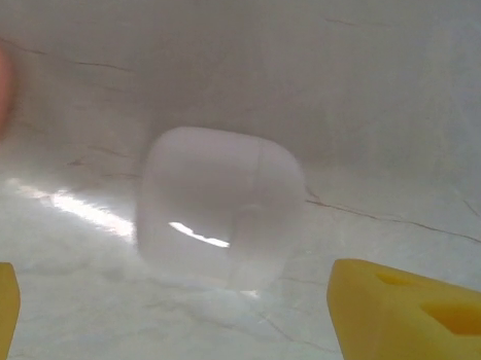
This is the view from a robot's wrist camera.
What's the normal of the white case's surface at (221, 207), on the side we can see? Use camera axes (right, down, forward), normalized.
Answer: (0.09, 0.36, -0.93)
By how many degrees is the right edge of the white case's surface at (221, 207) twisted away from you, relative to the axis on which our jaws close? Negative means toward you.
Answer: -4
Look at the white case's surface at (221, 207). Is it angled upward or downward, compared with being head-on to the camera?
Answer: Downward
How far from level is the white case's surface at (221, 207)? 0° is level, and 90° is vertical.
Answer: 0 degrees
